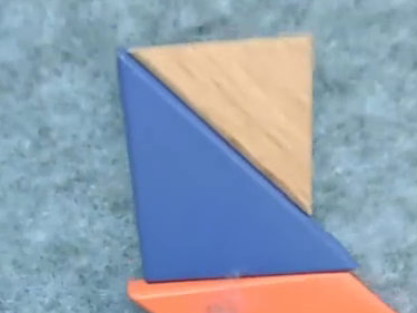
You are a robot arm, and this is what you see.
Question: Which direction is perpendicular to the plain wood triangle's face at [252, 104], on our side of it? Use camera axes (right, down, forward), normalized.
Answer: (-0.02, 0.15, -0.99)

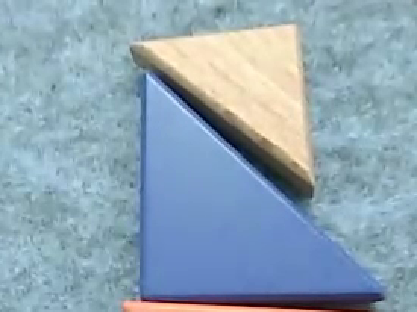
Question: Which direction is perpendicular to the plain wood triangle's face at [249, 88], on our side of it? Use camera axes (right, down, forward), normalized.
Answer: (-0.07, -0.42, -0.91)

